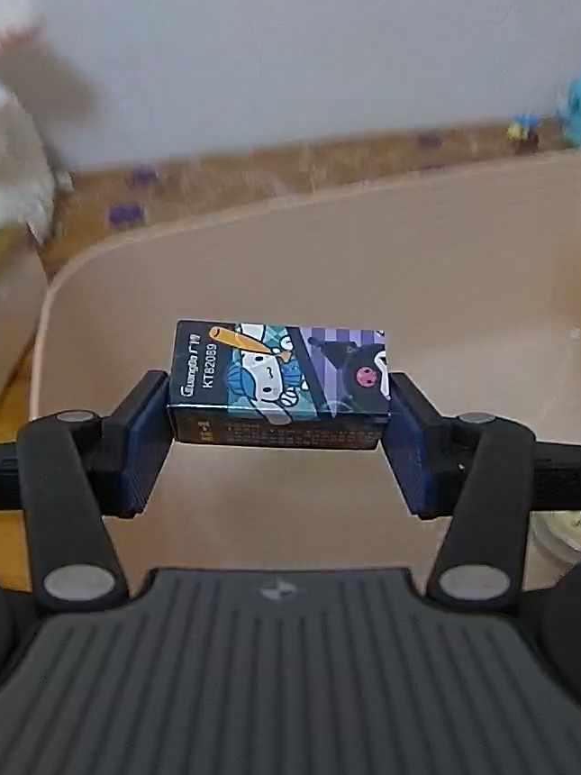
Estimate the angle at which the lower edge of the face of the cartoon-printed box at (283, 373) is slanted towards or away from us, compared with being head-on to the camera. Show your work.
Normal (right, down, forward): [0.04, -0.54, -0.84]
Result: towards us by 34°
